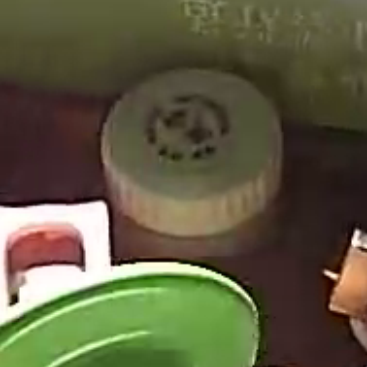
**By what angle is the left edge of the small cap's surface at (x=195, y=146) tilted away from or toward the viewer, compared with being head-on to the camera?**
4° away from the viewer

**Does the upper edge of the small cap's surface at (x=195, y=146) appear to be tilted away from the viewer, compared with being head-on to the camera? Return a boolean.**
true

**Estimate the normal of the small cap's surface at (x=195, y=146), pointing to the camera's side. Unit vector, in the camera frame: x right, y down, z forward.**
(-0.06, -0.59, -0.81)

